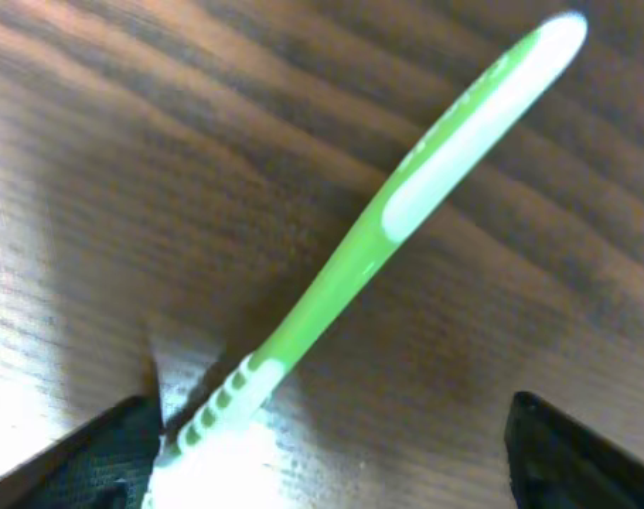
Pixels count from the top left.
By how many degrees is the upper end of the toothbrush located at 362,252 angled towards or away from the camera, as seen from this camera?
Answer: 8° towards the camera.
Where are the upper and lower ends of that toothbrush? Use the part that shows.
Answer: 571,7 and 169,478
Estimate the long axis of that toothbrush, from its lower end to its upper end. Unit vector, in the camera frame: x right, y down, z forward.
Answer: x=0.63, y=-0.76, z=-0.16
